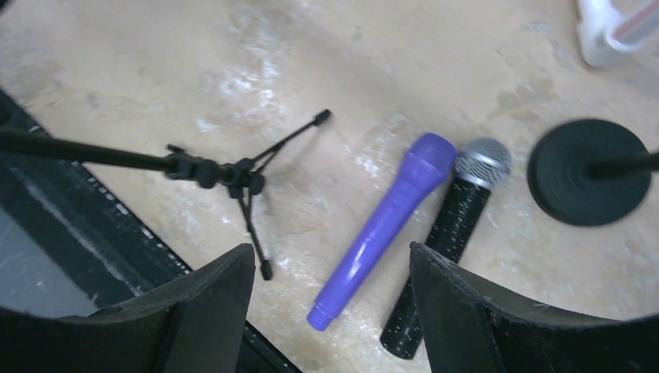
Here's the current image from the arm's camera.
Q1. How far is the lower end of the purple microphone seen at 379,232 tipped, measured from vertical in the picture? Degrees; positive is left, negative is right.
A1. 35

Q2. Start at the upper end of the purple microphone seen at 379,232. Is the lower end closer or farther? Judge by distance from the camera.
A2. farther

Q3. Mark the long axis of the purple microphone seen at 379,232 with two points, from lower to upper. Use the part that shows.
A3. 313,327 and 444,139

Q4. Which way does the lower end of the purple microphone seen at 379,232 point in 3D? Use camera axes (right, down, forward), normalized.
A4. x=-0.54, y=0.83, z=0.14

